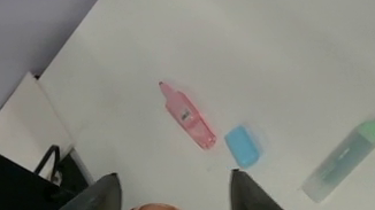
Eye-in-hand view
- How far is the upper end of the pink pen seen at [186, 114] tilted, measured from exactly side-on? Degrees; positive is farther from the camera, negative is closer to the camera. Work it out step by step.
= Ends: upper [160, 82]; lower [211, 146]
Axis, lower to upper (right, down, forward): (-0.50, -0.61, 0.62)
Result: 38
